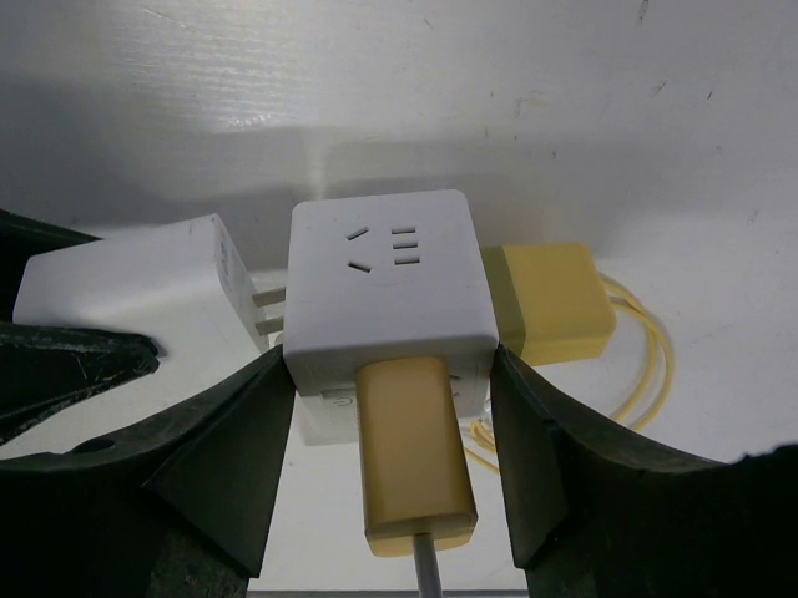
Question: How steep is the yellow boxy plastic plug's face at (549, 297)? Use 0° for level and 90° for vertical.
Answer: 65°

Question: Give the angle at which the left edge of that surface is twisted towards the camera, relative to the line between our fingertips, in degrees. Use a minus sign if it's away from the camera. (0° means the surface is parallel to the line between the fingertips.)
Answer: -1

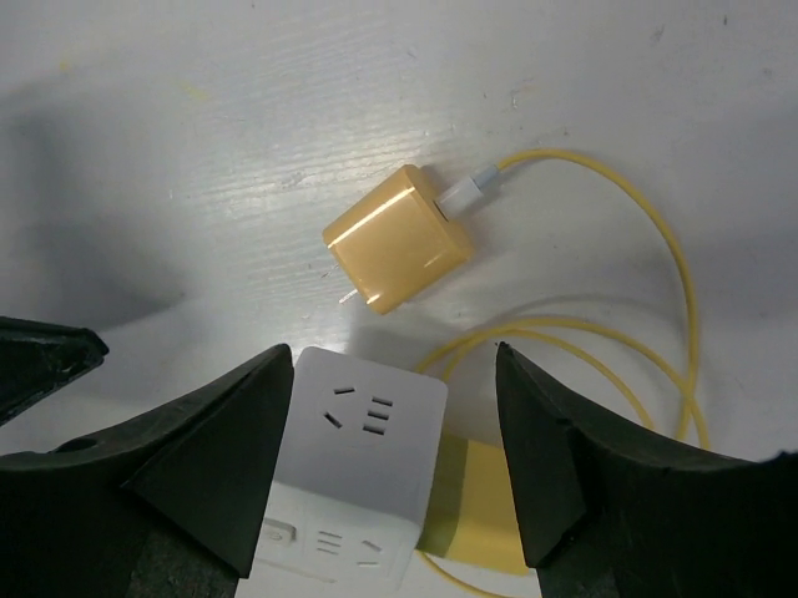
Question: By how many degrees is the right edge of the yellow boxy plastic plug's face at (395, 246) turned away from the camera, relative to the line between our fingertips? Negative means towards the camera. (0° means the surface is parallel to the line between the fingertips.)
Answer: -15

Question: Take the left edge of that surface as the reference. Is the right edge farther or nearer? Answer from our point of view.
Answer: nearer

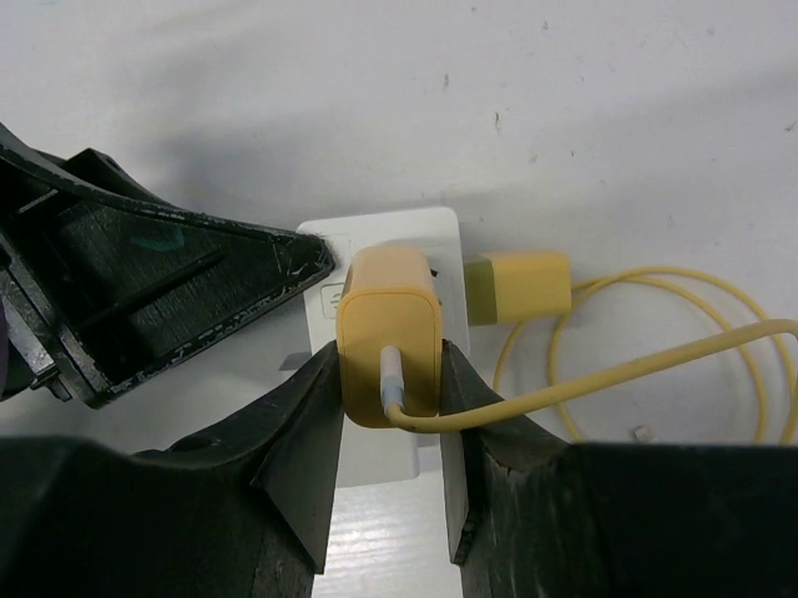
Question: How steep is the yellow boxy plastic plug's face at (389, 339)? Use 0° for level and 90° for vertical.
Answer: 30°

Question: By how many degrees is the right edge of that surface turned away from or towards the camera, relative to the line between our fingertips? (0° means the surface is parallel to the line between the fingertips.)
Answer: away by 5°

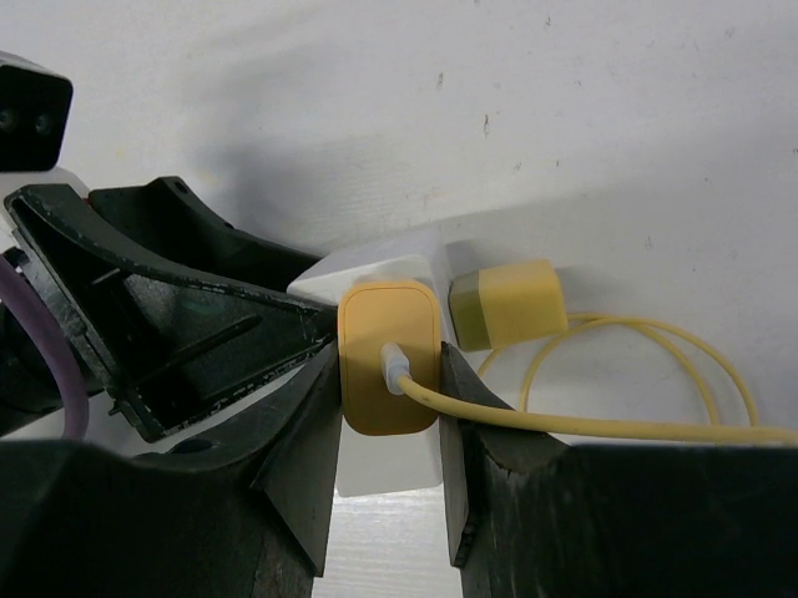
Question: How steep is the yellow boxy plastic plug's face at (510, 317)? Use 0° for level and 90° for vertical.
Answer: 18°

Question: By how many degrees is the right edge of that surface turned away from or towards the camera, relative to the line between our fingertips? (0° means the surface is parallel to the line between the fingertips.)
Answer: towards by 7°

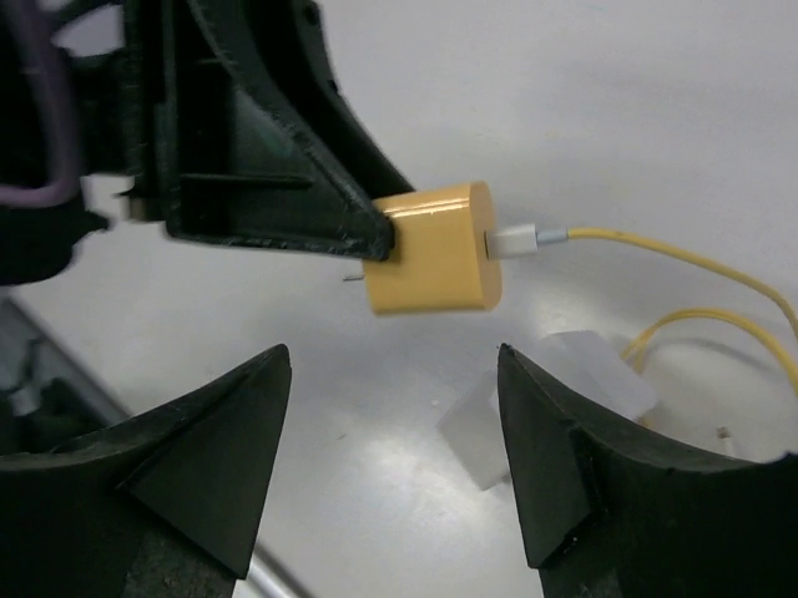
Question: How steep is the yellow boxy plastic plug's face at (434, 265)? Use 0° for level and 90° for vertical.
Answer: 28°

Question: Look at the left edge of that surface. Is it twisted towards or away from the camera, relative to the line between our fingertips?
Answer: away

